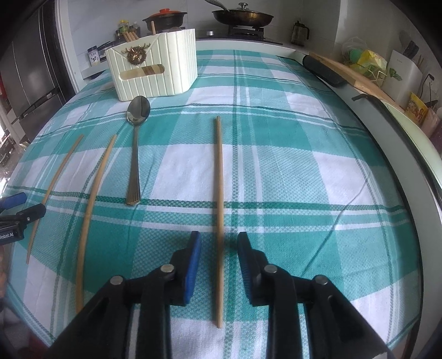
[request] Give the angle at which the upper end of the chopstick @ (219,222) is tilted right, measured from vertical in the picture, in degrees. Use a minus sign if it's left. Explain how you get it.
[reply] Ends: upper (219,116); lower (220,328)
Result: 0
